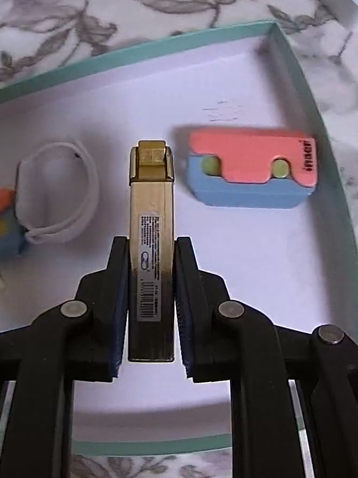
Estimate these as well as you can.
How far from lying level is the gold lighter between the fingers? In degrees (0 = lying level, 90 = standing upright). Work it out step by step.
Ends: upper <151, 140>; lower <150, 361>
Axis, lower to upper (right, down, forward): [-0.01, -0.99, 0.12]
Up: [-0.08, -0.03, -1.00]
Result: 5°.
